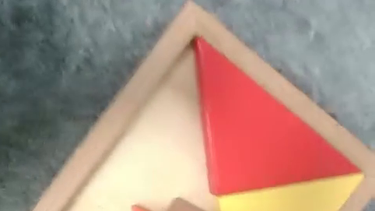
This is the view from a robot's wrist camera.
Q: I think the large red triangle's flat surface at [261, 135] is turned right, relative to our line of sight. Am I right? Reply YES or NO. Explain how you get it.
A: Normal (right, down, forward): (0.22, -0.14, -0.96)
Result: YES
